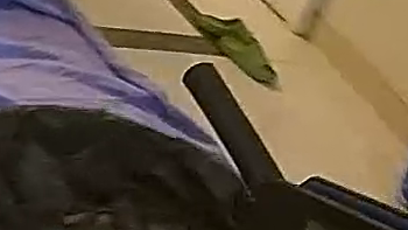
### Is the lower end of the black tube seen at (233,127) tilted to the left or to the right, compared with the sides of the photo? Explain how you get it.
Ends: lower (271,190); upper (192,66)
Result: Right.

